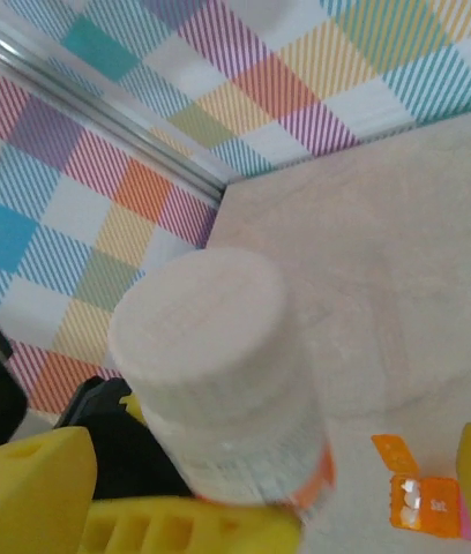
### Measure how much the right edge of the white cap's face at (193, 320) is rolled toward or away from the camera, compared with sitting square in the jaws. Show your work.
Normal (right, down, forward): [-0.23, -0.74, -0.63]
Line between the fingertips: [1.00, -0.01, -0.08]
Result: 10 degrees toward

